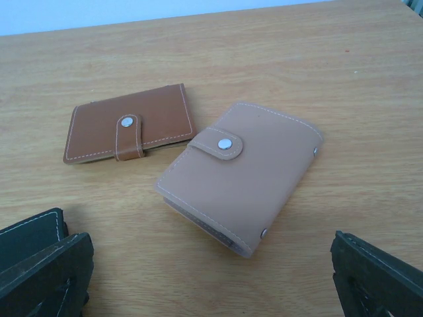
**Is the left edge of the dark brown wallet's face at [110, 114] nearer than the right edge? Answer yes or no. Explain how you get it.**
Normal (right, down, forward): x=-0.11, y=-0.63, z=-0.77
Result: No.

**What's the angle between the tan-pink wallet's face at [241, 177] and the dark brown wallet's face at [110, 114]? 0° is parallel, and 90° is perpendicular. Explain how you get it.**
Normal (right, down, forward): x=-0.11, y=-0.63, z=-0.77
Other normal: x=-0.11, y=-0.63, z=-0.77
Result: 0 degrees.

